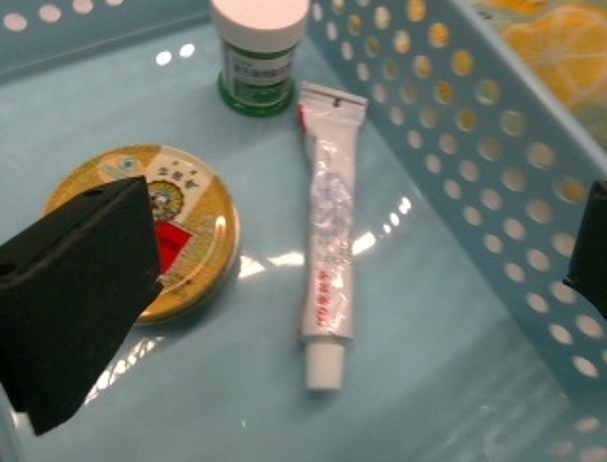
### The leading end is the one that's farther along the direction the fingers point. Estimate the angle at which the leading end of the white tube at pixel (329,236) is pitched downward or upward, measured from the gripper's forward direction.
45 deg upward.

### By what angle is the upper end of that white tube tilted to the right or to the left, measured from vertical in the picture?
1 deg to the right.

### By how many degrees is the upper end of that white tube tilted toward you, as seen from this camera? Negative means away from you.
-30

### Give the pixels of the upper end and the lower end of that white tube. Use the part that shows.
(332,84) and (325,389)

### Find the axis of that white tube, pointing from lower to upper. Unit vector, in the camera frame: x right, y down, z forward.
x=0.05, y=-0.89, z=0.45

